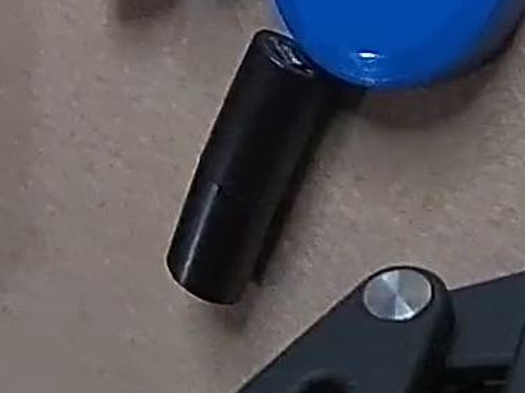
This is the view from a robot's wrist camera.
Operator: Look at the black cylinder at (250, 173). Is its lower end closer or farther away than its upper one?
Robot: Farther away
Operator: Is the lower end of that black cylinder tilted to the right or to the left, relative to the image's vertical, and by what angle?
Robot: Left by 23°
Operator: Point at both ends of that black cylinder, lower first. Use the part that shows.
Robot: (199, 300) and (308, 48)
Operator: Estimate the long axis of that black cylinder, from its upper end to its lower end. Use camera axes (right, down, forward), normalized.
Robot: (-0.40, 0.78, 0.48)
